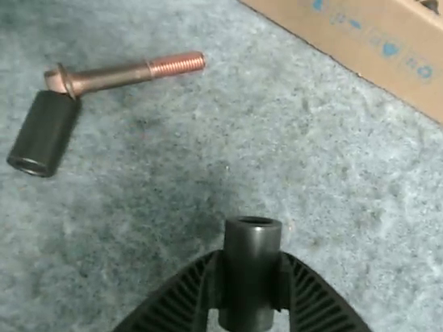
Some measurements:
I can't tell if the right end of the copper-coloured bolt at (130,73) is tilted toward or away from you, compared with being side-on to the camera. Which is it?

away

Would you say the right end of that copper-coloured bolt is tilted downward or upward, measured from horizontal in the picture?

up

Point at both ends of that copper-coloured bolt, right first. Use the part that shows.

(204,59) and (49,89)

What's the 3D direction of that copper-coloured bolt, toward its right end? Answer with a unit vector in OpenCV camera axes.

[0.89, -0.31, 0.35]

